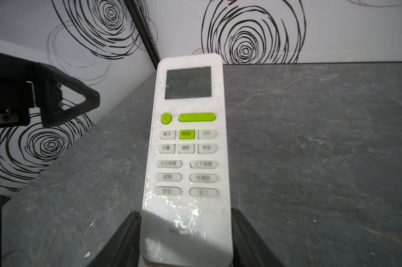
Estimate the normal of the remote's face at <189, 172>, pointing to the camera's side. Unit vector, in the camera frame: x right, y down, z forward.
[-0.06, -0.34, -0.94]
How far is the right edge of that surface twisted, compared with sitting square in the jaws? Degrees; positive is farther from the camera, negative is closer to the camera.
-10
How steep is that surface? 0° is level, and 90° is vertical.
26 degrees
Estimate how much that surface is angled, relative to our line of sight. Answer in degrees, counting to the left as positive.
7
